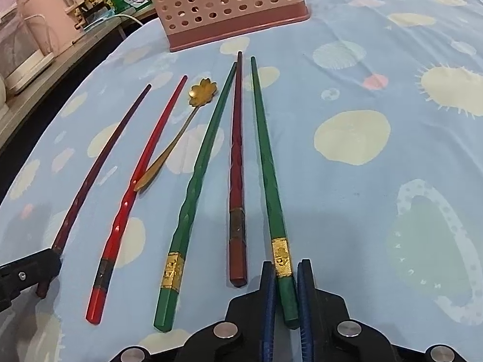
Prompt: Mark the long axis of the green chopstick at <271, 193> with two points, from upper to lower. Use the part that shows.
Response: <252, 57> and <293, 329>

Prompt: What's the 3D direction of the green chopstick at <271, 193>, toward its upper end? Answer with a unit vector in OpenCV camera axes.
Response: x=-0.04, y=-0.72, z=0.69

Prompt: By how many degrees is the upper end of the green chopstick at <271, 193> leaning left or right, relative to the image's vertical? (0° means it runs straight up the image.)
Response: 9° left

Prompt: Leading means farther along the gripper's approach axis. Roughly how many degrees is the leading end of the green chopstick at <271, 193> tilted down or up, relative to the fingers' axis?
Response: 35° up

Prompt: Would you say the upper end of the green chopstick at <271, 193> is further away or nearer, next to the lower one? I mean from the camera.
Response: further away

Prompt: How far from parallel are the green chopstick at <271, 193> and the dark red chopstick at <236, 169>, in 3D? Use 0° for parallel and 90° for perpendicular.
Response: 2°

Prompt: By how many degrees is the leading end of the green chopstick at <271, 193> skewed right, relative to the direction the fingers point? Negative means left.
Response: -10

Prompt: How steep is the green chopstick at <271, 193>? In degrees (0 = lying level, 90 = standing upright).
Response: 1°

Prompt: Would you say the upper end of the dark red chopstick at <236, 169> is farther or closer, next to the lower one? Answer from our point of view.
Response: farther

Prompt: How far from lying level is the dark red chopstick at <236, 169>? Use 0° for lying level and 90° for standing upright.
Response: 1°

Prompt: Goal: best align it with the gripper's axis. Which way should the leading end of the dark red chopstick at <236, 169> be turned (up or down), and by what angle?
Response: turn it 36° down

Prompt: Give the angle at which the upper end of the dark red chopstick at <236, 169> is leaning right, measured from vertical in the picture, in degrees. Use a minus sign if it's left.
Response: 0

